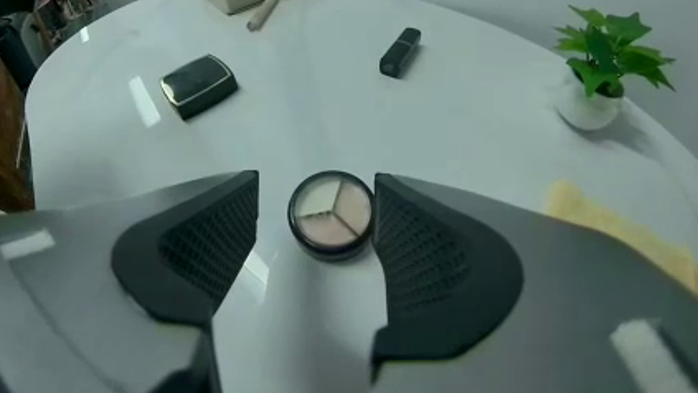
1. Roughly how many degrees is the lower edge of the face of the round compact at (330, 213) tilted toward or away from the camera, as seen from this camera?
toward by 20°
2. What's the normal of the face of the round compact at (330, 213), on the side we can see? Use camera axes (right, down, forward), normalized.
(0.01, -0.40, -0.92)
